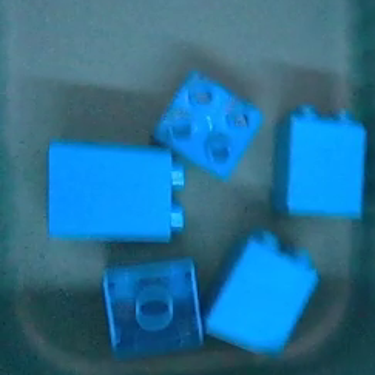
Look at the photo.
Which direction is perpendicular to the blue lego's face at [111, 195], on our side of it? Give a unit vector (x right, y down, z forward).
x=0.10, y=0.00, z=-1.00
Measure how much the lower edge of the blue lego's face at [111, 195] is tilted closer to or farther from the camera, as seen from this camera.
Farther from the camera by 1 deg.
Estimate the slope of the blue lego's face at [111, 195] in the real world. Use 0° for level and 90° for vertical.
1 deg.
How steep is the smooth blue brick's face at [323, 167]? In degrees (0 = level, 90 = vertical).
3 deg.
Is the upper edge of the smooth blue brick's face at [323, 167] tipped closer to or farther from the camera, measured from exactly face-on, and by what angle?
Farther from the camera by 3 deg.
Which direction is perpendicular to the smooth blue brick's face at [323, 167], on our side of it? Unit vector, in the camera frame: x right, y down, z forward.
x=0.05, y=-0.02, z=-1.00
